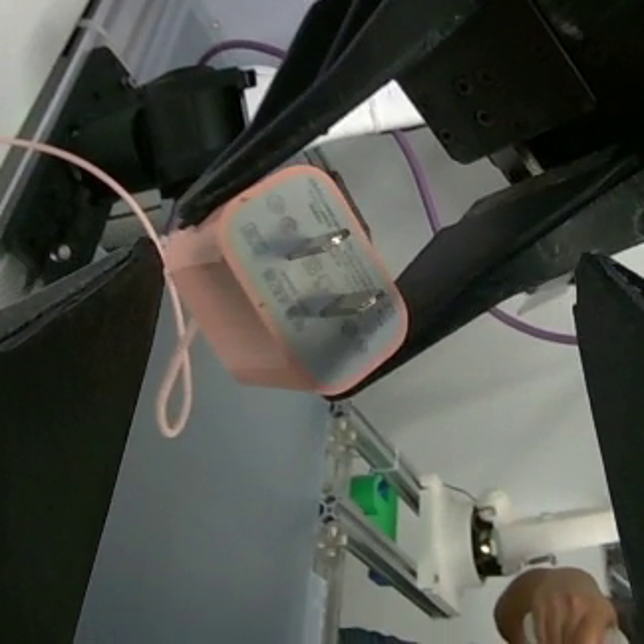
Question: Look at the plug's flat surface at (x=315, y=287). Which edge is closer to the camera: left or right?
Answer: the left edge

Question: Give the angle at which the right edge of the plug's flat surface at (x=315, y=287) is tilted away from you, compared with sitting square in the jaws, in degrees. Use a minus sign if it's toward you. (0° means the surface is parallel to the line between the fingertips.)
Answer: 28

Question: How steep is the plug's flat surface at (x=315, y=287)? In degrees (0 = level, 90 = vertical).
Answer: 44 degrees

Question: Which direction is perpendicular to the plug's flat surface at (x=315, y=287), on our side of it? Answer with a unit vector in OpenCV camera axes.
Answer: [0.38, 0.01, -0.92]

